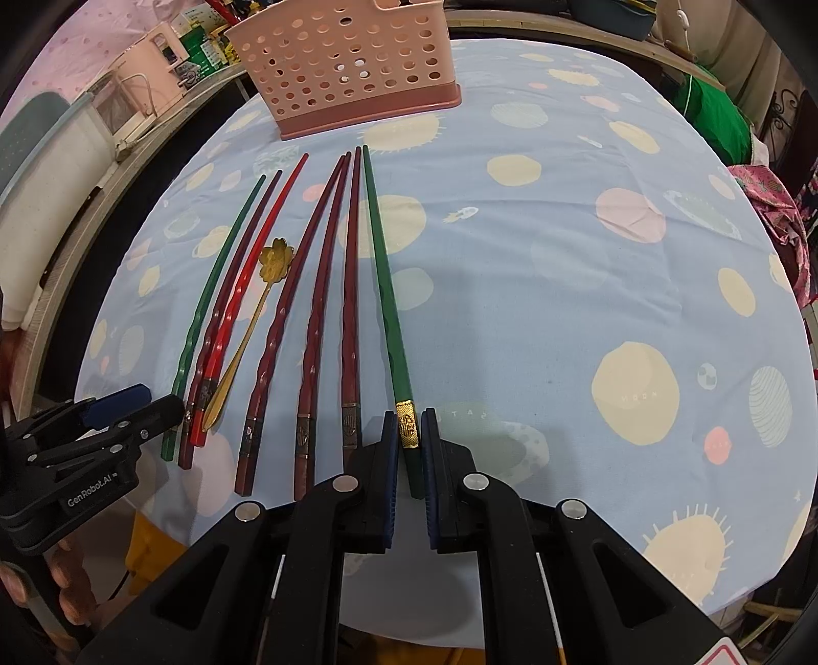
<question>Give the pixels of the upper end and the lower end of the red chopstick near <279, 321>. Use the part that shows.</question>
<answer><344, 154> and <242, 495></answer>
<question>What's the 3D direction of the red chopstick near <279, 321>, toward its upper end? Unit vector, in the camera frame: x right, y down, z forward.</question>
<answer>[0.12, -0.91, 0.41]</answer>
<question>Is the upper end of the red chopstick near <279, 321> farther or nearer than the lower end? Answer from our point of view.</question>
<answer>farther</answer>
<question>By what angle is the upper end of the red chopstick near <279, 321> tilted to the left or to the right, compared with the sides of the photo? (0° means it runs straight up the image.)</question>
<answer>right by 17 degrees</answer>
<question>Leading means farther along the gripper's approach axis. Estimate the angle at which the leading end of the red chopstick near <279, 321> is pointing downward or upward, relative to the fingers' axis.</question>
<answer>up by 53 degrees</answer>
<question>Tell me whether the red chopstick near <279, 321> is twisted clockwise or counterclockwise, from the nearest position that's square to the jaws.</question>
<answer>CW</answer>
